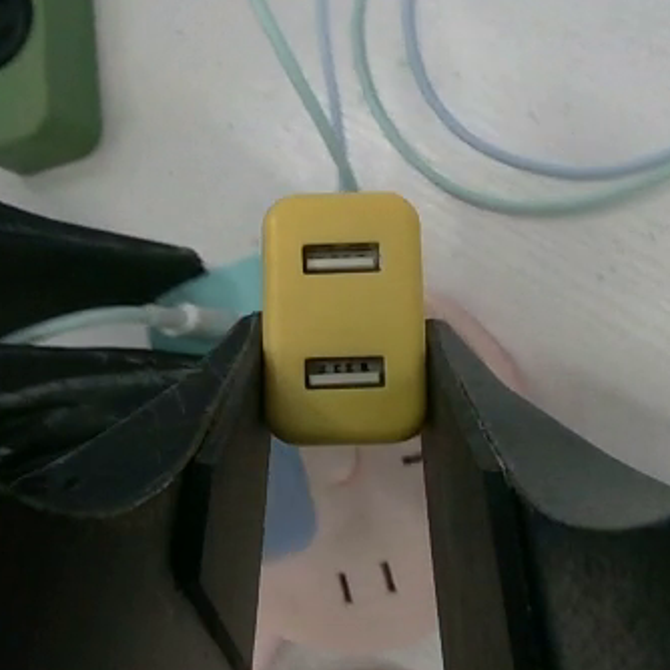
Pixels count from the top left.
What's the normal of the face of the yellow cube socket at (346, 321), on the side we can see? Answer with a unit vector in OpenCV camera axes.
[-0.04, -0.04, -1.00]
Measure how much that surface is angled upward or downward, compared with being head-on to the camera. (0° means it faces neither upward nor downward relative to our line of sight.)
3° up
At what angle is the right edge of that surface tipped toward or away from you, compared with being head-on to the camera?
2° toward
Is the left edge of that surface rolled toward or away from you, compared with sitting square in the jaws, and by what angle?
1° away
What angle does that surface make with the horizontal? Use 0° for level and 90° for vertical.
20°
